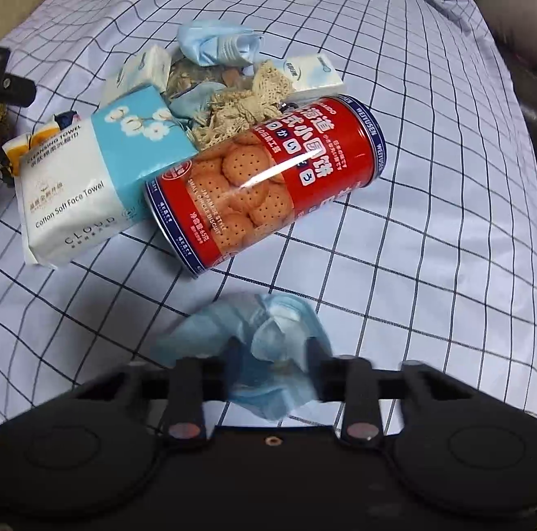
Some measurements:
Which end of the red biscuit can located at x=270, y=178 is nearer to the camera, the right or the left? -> left
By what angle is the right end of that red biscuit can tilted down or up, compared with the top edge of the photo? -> 28 degrees up
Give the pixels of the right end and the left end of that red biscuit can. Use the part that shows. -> x=379, y=126 and x=166, y=238
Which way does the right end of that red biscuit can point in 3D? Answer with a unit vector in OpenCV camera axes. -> x=0.85, y=-0.51, z=0.11
